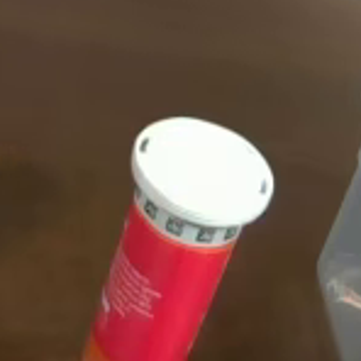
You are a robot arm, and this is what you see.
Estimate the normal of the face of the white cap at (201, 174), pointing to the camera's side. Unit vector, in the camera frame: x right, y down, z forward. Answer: [0.19, -0.69, -0.70]
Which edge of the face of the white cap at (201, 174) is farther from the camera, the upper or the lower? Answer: The upper edge
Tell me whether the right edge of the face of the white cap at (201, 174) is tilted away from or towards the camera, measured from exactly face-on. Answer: Away from the camera
